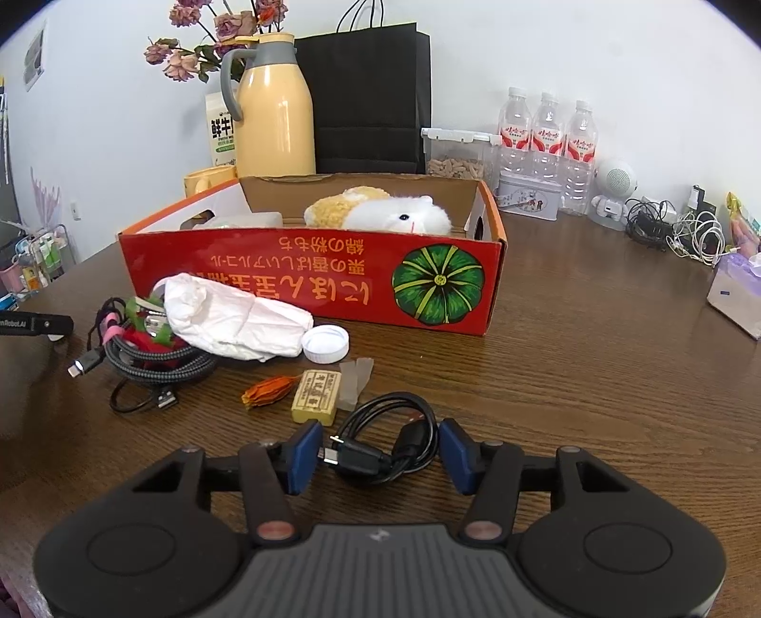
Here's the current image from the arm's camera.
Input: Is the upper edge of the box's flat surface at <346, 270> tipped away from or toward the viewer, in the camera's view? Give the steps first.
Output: Normal (right, down, forward): x=-0.20, y=0.54, z=-0.82
Result: toward the viewer
